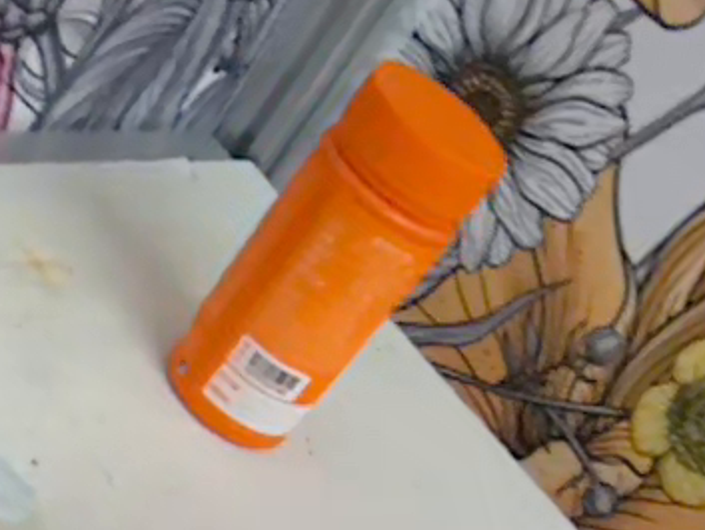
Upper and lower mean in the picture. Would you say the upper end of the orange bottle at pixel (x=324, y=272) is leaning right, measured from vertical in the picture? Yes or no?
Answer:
Yes
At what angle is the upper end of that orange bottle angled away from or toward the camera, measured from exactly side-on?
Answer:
18° toward the camera
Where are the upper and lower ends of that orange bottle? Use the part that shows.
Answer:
(x=456, y=96) and (x=207, y=427)
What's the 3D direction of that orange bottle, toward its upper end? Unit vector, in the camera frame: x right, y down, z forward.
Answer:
(0.60, -0.74, -0.29)
